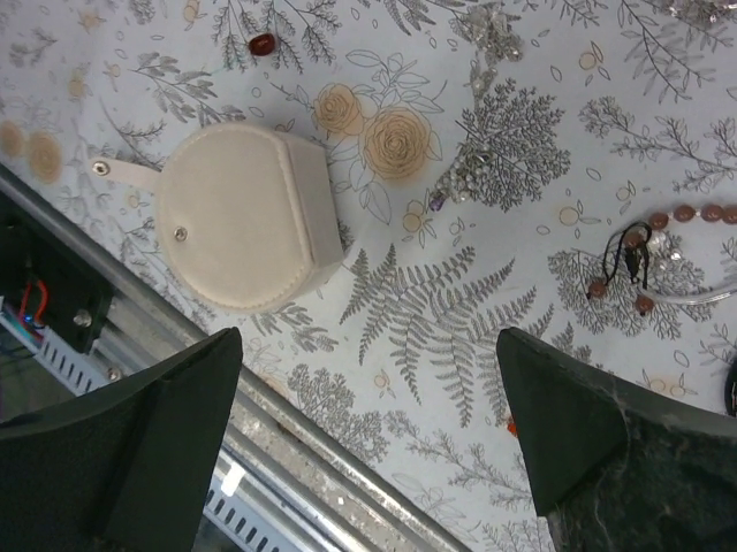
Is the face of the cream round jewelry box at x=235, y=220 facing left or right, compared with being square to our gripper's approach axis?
Left
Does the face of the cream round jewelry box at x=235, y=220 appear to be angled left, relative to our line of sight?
Yes
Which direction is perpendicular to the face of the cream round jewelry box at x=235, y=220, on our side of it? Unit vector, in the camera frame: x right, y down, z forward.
(-0.30, 0.15, -0.94)
